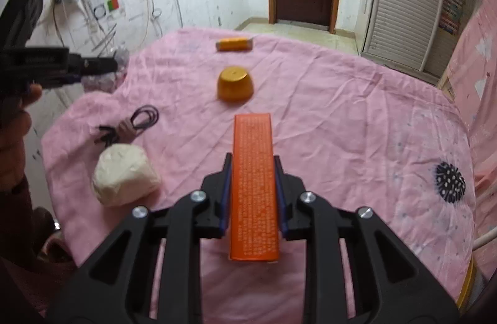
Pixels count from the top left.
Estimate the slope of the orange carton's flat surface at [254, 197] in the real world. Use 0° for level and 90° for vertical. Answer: 3 degrees
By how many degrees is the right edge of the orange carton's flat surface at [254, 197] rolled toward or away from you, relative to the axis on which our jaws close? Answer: 3 degrees toward
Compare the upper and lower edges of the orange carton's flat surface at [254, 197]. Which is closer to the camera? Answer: Lower
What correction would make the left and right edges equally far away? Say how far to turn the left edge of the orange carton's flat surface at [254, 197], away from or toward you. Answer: Turn it 2 degrees toward me
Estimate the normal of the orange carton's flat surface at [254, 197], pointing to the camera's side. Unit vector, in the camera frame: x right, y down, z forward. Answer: x=-0.07, y=-0.46, z=-0.89
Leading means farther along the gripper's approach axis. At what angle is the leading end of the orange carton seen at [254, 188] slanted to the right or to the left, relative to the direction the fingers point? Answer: 1 degree left
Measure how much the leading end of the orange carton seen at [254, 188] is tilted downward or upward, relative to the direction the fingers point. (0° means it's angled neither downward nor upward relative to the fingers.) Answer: 34 degrees up
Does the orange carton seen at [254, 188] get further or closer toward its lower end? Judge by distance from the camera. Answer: Closer
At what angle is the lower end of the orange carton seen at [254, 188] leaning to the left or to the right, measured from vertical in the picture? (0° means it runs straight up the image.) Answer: 2 degrees right
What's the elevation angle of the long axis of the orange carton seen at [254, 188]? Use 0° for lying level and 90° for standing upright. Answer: 3 degrees
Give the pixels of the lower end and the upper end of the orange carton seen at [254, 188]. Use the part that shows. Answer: [256, 261] and [252, 114]
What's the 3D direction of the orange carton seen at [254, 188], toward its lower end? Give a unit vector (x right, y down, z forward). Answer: x=0.01, y=0.89, z=-0.46
